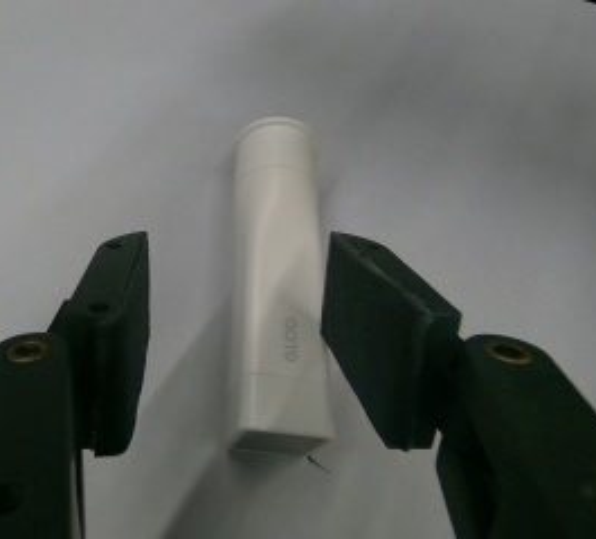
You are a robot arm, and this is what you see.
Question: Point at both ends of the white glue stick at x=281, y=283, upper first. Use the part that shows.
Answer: x=284, y=117 and x=277, y=451

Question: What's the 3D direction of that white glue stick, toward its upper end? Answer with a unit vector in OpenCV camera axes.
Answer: x=0.00, y=-0.85, z=0.52

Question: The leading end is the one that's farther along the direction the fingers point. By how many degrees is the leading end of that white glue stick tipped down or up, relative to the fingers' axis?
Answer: Up by 41°.

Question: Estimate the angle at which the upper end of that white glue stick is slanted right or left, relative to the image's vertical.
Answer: Right by 1°.

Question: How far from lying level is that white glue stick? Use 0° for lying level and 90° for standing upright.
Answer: 4°.

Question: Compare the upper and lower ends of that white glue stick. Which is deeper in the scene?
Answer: Upper.

